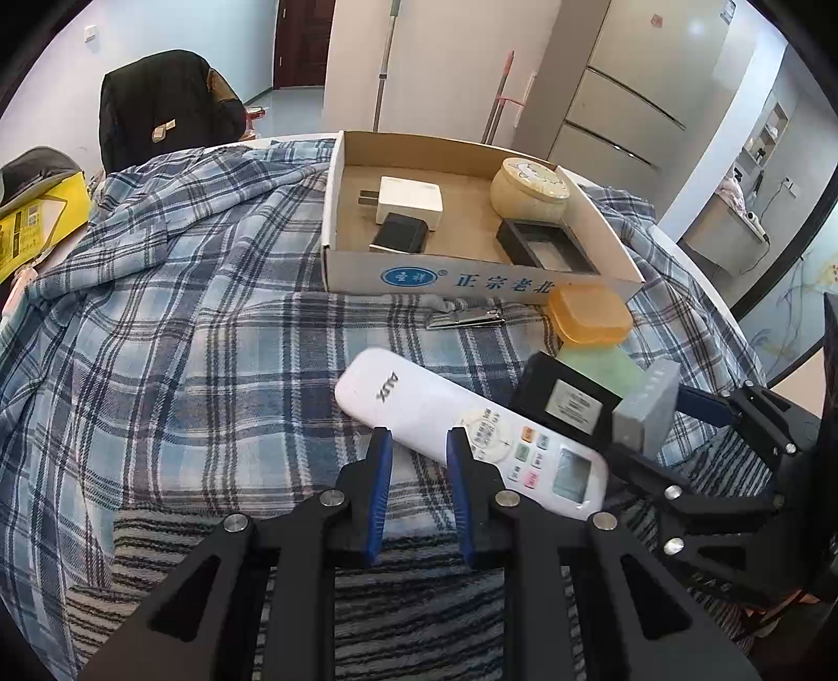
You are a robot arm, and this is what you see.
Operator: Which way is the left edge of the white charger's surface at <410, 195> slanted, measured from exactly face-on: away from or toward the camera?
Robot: toward
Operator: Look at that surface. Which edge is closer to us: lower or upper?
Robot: lower
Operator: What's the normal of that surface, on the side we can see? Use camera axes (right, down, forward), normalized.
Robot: x=0.22, y=-0.52, z=-0.83
